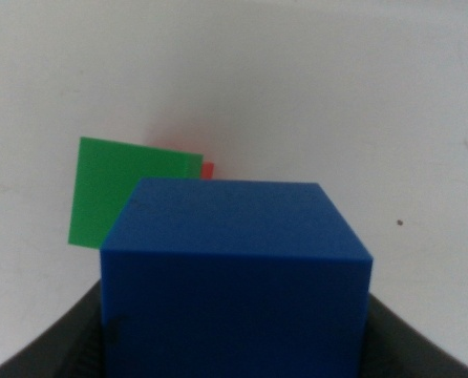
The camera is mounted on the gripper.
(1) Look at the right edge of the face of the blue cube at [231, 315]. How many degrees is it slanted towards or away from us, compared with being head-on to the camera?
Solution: Away by 4°.
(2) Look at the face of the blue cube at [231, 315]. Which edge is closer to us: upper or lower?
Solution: Upper.
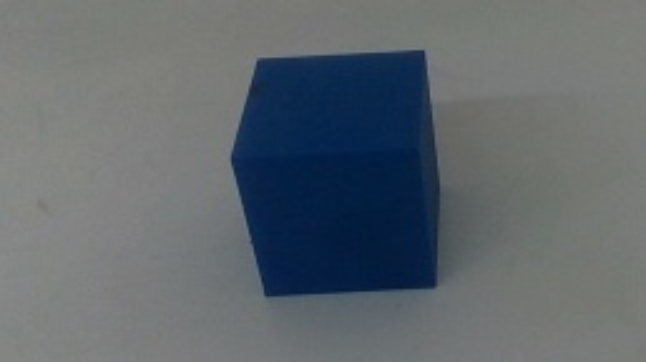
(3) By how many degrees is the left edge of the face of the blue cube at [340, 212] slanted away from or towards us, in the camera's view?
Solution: Away by 3°.
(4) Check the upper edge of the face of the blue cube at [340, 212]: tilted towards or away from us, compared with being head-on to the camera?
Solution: Towards.
